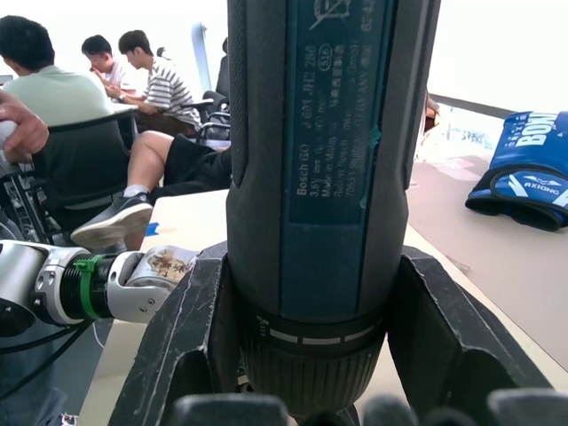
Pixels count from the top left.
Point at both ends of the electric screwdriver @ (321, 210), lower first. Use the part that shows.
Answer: (303, 418) and (339, 0)
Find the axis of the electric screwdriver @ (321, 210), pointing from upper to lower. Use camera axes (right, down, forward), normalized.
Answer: x=-0.05, y=0.95, z=0.32
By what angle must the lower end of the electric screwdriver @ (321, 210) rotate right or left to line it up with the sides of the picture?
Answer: turn it right by 5 degrees
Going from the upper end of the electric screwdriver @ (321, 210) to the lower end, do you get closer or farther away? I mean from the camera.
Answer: farther away
